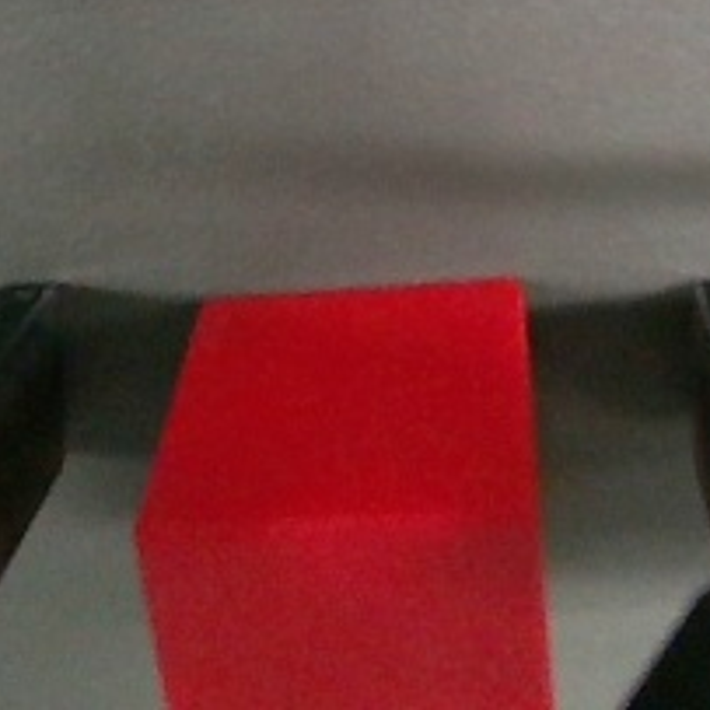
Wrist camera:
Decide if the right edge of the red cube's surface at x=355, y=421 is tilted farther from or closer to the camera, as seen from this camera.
Closer to the camera.
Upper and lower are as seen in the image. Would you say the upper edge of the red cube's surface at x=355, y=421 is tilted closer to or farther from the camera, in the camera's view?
Farther from the camera.
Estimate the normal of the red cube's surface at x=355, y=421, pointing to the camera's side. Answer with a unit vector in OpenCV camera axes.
x=-0.10, y=-0.76, z=-0.64
